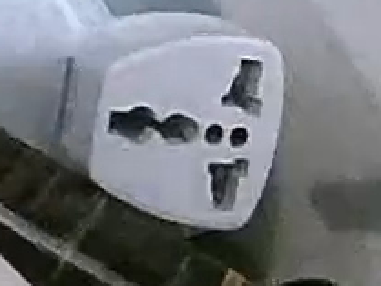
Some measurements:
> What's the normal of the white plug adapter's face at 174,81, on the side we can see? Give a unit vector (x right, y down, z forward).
[0.27, 0.18, -0.95]
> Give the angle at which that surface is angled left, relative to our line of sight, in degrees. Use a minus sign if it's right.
-15
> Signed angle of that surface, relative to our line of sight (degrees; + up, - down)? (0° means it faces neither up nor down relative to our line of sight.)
-8
